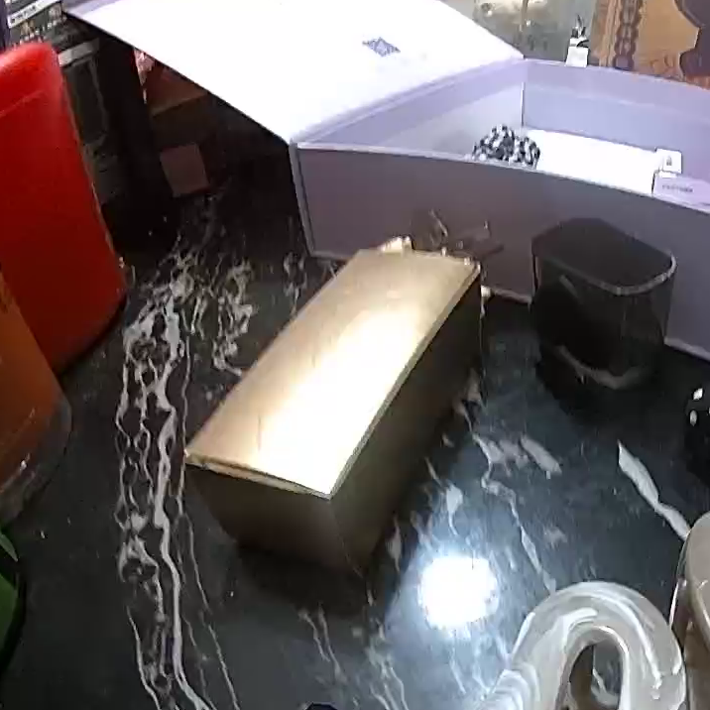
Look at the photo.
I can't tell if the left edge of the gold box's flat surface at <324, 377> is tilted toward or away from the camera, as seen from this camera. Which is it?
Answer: Away from the camera
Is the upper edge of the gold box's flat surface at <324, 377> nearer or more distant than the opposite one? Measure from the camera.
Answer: More distant
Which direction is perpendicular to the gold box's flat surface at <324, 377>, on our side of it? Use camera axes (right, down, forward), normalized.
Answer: [-0.15, -0.78, -0.61]
